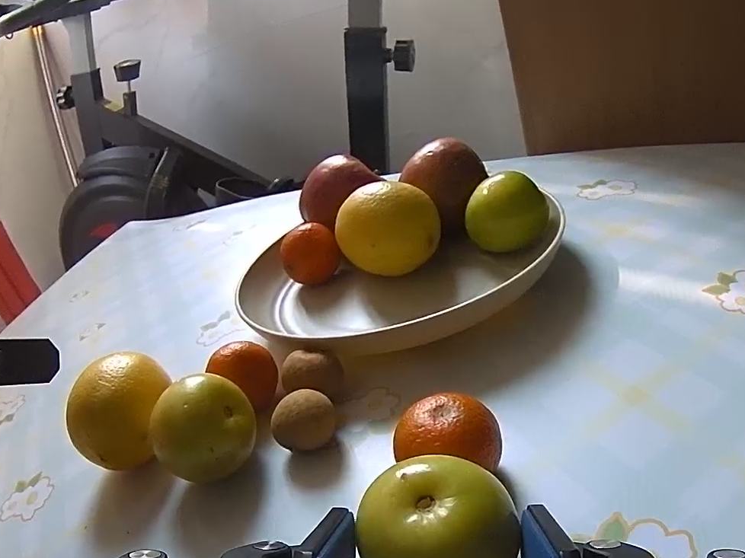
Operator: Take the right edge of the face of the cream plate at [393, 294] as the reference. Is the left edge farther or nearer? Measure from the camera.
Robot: farther
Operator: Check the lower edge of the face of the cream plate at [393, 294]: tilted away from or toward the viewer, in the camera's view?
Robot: toward
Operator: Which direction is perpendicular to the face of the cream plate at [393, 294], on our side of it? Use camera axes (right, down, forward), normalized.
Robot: [-0.28, -0.85, -0.45]
